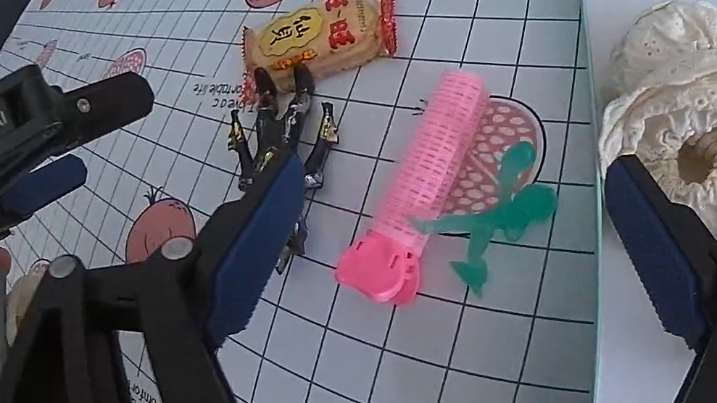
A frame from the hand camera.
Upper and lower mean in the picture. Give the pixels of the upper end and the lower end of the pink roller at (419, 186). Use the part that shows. (472, 73) and (366, 296)
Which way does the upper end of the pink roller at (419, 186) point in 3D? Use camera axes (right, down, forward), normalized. x=0.46, y=-0.88, z=0.10
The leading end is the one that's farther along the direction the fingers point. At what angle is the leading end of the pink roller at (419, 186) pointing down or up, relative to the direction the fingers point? 42° up
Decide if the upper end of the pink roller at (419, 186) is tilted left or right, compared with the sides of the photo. right
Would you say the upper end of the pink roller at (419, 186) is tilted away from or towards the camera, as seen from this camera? away from the camera
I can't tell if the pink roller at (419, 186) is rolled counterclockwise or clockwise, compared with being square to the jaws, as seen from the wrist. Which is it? clockwise
